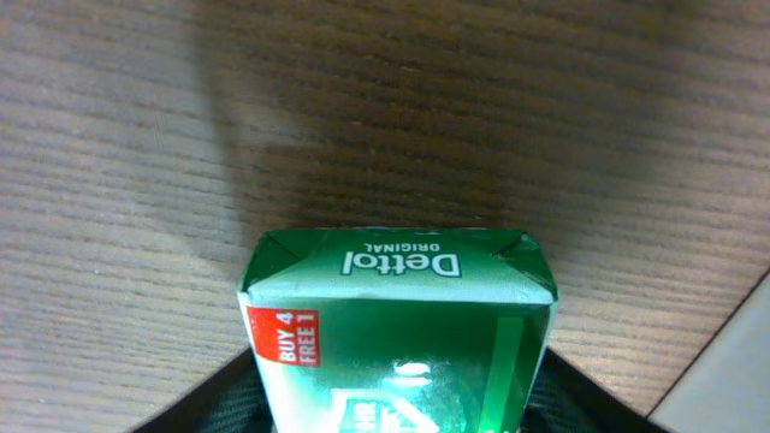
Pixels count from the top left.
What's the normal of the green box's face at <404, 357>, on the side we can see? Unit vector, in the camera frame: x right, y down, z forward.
x=-0.01, y=0.39, z=-0.92
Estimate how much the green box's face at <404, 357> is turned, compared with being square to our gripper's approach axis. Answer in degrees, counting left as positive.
0
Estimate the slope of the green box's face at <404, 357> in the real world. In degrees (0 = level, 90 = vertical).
8 degrees
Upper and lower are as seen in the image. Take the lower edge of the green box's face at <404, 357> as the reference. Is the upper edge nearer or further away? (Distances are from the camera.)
nearer
